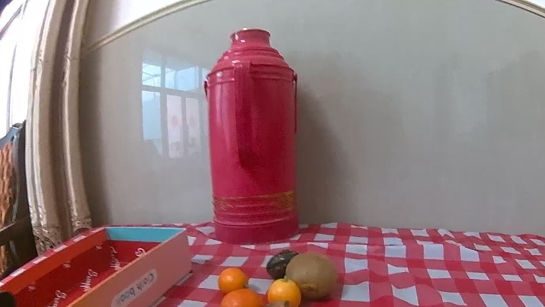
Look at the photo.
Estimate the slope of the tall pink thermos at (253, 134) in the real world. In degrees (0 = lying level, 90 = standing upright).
89 deg
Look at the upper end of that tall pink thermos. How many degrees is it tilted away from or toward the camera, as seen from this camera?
0 deg
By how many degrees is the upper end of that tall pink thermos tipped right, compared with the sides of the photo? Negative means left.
-3
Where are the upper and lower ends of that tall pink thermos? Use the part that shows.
(251, 28) and (260, 243)
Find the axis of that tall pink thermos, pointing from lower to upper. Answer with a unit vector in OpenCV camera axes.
x=-0.05, y=-1.00, z=-0.06
